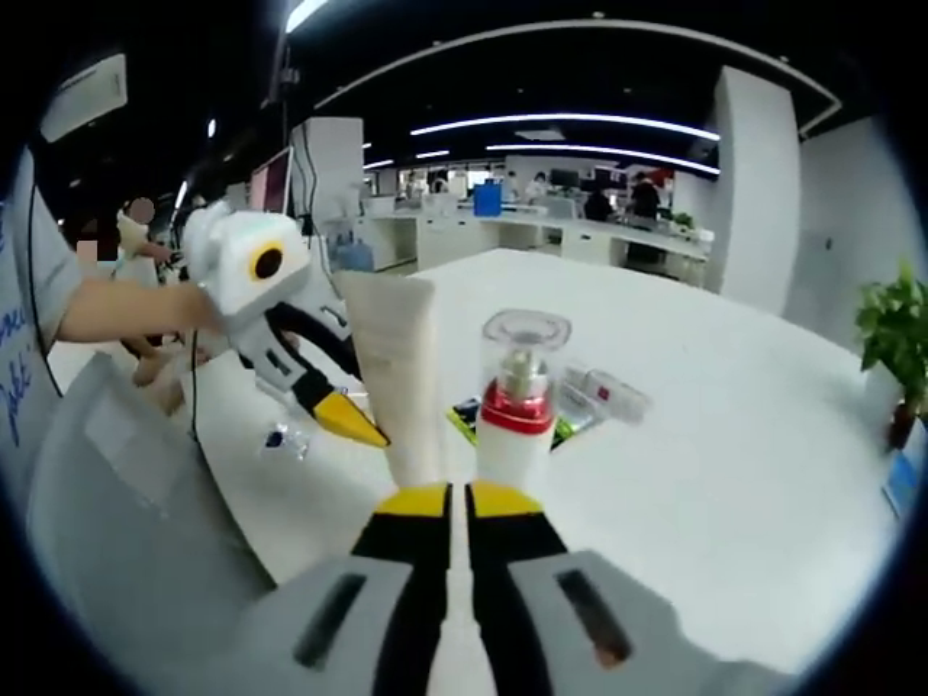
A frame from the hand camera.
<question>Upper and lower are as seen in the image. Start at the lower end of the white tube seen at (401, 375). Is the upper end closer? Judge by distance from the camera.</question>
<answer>yep</answer>
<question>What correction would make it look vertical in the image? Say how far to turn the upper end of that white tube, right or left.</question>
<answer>turn it 10 degrees right</answer>
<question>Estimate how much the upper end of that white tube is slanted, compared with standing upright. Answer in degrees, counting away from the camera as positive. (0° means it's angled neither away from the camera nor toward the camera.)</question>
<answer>4</answer>
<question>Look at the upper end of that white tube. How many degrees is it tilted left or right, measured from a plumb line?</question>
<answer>1 degree left</answer>
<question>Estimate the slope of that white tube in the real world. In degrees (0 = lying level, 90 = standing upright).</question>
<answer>86 degrees</answer>
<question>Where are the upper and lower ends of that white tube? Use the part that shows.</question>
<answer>(385, 264) and (424, 484)</answer>
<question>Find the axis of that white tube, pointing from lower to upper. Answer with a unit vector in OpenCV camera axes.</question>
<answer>(-0.06, -0.90, -0.43)</answer>
